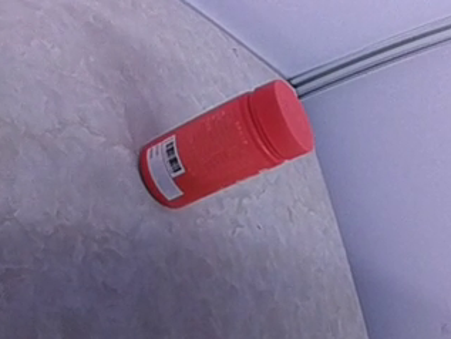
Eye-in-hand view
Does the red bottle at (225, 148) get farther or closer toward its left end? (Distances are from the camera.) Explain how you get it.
Ends: left (147, 187); right (305, 112)
Axis, right to left (right, down, forward): x=-0.83, y=0.38, z=0.40
Result: farther

